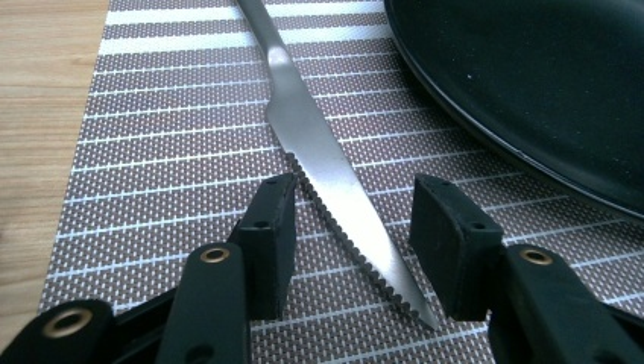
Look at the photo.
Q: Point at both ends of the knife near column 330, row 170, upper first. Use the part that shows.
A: column 239, row 0 and column 418, row 336
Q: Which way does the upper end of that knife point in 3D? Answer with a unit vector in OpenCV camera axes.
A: (-0.40, -0.80, 0.45)
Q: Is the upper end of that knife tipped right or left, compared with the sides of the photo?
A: left
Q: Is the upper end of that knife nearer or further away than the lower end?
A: further away
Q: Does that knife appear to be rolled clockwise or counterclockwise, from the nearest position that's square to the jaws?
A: counterclockwise
